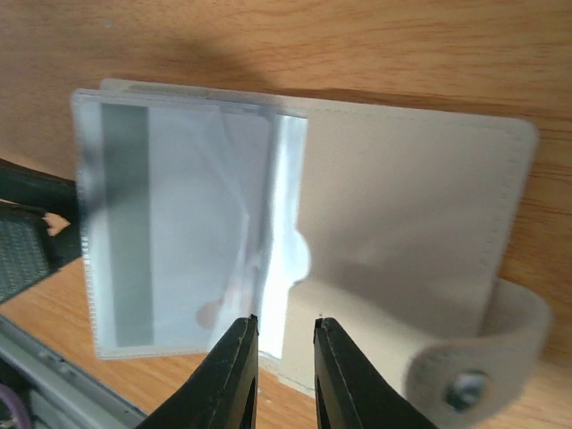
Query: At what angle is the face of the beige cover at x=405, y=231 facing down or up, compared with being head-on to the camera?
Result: down by 14 deg
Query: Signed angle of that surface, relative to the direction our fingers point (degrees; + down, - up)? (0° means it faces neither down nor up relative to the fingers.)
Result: -13
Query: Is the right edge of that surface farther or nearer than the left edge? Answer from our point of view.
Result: nearer
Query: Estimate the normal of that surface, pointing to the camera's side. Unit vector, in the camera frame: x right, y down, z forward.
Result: x=-0.48, y=0.20, z=-0.86
